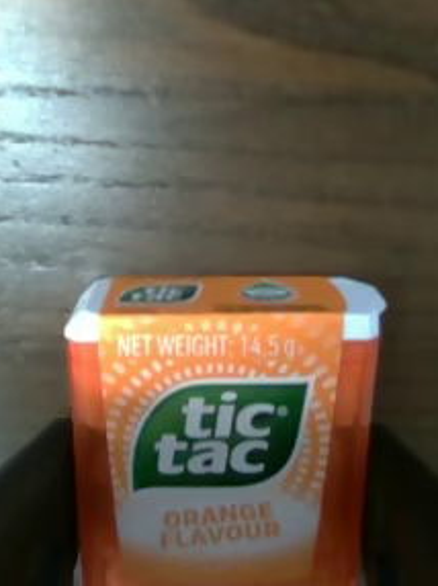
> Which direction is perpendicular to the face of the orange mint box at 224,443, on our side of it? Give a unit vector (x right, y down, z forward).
x=0.06, y=0.22, z=-0.97
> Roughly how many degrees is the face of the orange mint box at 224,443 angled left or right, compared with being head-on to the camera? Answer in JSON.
{"direction": "right", "degrees": 4}
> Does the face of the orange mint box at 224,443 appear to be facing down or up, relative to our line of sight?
down
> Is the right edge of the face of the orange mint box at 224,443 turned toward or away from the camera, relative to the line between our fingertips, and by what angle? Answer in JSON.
{"direction": "away", "degrees": 4}
